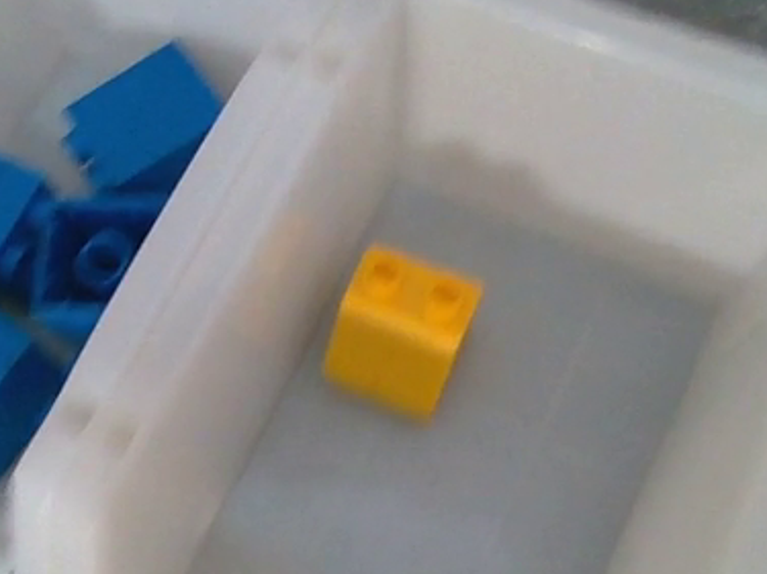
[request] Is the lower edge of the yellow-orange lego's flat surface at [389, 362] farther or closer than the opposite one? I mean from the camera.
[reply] farther
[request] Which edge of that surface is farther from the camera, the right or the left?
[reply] left
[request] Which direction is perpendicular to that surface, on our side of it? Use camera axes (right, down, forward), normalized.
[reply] x=-0.37, y=0.64, z=-0.68
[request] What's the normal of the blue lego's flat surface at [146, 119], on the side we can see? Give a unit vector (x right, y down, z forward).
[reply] x=-0.01, y=-0.43, z=-0.90
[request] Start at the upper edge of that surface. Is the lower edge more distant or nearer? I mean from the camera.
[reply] nearer
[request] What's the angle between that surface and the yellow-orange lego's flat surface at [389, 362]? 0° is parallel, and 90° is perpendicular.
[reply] 70 degrees
